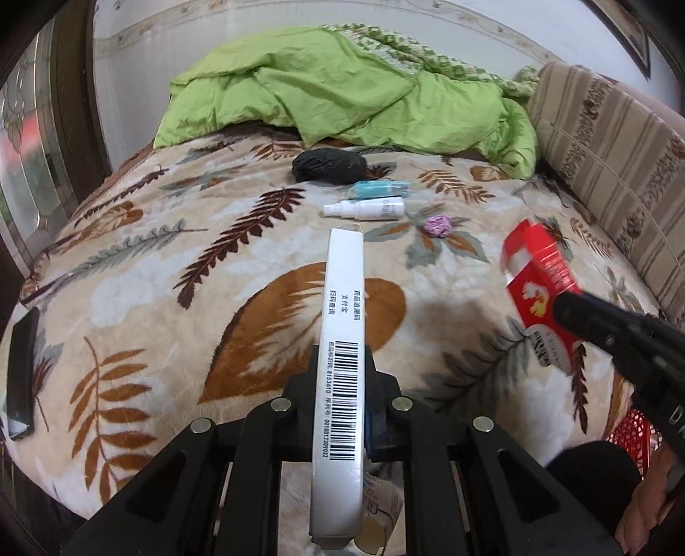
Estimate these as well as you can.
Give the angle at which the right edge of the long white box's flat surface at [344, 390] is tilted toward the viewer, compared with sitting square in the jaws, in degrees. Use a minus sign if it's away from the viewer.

-10

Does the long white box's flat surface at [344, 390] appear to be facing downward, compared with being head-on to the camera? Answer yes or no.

No.

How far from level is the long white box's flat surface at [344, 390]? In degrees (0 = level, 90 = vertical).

13 degrees.

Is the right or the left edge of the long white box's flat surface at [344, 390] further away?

The right edge.

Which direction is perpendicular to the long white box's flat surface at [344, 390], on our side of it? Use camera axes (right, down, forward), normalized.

[0.18, -0.56, -0.81]

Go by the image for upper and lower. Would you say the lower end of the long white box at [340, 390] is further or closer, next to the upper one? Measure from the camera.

Closer.

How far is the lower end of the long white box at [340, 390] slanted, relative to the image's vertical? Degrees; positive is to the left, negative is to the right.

2

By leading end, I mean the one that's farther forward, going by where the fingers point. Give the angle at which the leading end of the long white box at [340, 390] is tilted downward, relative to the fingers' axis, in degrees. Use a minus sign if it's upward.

-41

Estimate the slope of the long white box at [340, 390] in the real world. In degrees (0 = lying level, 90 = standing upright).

11 degrees.

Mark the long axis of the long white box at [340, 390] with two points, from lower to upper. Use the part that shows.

[333, 547] and [346, 228]

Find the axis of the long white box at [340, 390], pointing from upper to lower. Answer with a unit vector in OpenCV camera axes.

[-0.03, 0.82, -0.57]

